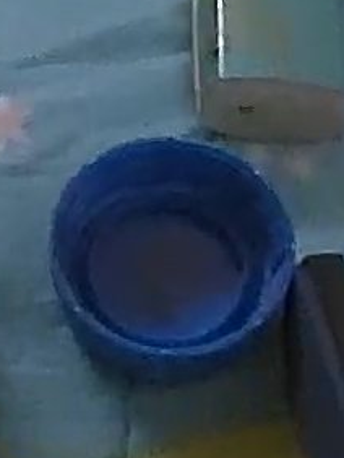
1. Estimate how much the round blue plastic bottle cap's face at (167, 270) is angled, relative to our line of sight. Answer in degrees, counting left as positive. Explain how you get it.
Normal (right, down, forward): x=-0.05, y=-0.14, z=-0.99
Result: 3
